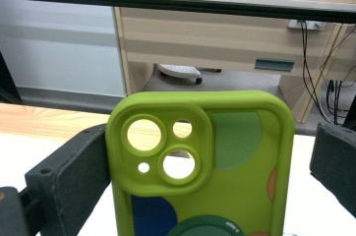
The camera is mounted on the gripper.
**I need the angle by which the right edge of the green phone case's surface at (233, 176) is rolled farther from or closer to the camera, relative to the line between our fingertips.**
2 deg farther.

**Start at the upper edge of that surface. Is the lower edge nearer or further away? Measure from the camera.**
Further away.

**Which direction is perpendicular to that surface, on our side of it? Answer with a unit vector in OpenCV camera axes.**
x=-0.04, y=0.23, z=-0.97

